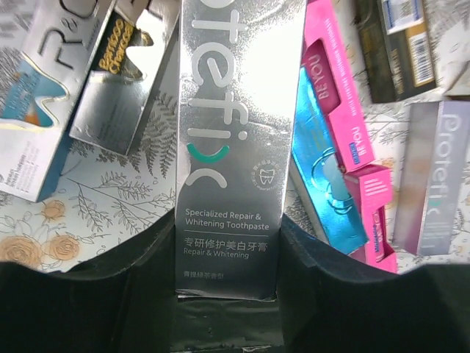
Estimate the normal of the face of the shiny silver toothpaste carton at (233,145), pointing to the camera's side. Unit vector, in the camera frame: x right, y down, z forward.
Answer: [0.01, 0.16, -0.99]
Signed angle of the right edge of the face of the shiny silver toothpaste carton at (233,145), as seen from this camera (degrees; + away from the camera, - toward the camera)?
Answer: 0
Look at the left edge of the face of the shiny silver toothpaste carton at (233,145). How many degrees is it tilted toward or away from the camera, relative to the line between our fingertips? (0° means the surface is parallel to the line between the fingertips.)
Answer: 0 deg
